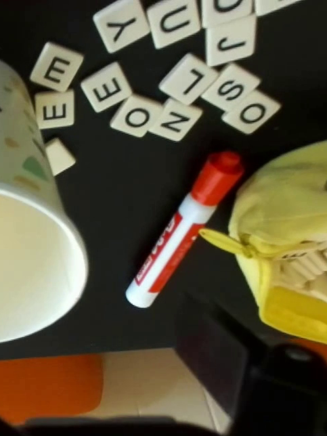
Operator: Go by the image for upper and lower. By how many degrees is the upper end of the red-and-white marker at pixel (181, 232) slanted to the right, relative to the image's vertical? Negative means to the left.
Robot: 34
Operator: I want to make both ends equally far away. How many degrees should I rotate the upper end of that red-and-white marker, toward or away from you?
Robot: Turn it away from me by 37°
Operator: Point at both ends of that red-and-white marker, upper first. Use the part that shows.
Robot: (234, 152) and (133, 305)
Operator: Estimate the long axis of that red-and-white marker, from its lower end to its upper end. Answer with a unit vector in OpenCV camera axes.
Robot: x=0.39, y=-0.71, z=-0.58
